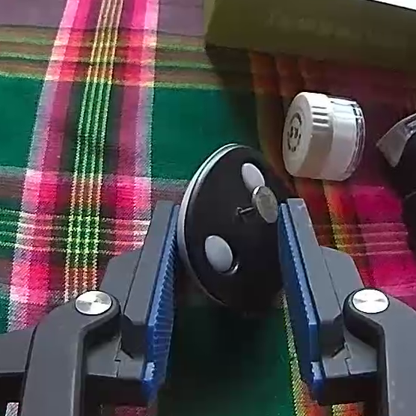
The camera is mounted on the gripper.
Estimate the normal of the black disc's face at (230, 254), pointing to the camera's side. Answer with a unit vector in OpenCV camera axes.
x=0.53, y=-0.05, z=-0.85

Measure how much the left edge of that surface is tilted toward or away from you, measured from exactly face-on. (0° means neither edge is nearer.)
35 degrees toward.

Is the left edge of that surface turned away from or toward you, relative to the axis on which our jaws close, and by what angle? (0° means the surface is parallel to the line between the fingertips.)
34 degrees toward.

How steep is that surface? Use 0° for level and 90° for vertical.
30 degrees.

